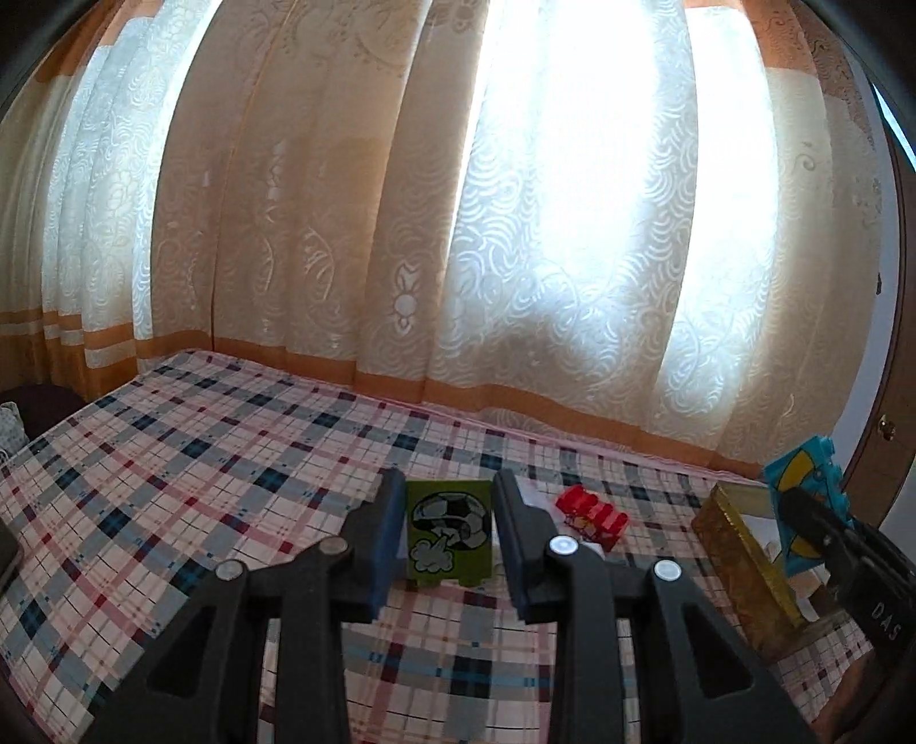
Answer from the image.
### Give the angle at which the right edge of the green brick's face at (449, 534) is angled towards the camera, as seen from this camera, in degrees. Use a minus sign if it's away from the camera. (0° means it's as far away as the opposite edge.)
-1

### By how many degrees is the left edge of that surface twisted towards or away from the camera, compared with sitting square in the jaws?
0 deg

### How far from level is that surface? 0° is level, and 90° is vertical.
70 deg

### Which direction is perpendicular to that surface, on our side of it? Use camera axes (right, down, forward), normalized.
[0.04, 0.01, -1.00]

